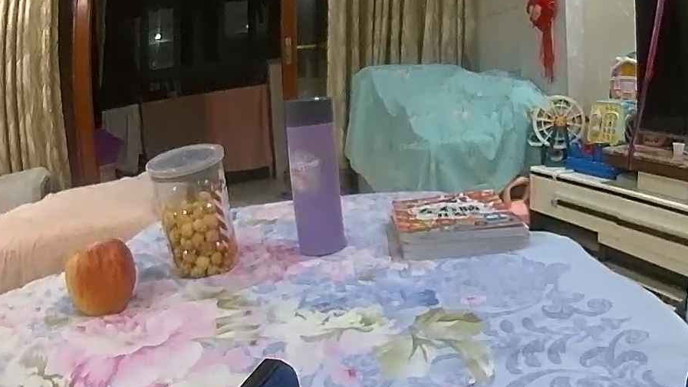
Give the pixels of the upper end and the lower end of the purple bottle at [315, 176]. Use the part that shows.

[309, 97] and [325, 255]

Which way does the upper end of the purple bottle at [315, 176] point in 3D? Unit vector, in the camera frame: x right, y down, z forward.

x=-0.10, y=-0.98, z=-0.18

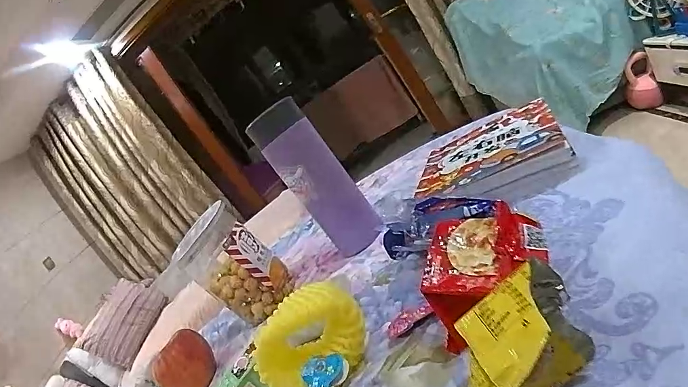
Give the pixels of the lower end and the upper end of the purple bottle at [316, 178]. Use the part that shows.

[366, 247] and [268, 108]

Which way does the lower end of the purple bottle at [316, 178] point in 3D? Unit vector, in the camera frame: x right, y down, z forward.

x=0.57, y=0.80, z=0.17

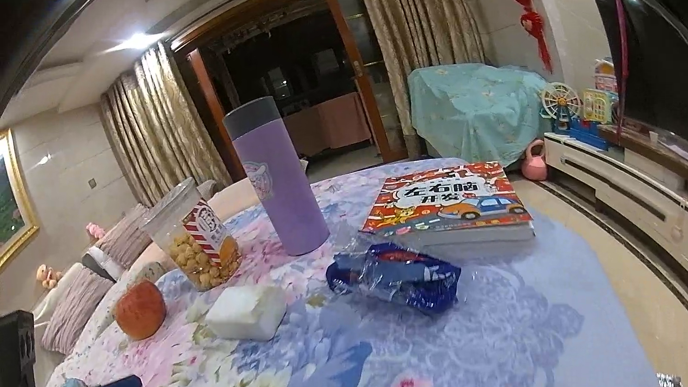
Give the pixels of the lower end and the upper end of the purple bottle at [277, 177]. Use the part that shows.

[312, 250] and [245, 104]

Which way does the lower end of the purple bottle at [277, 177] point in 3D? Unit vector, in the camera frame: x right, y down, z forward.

x=0.34, y=0.90, z=0.27

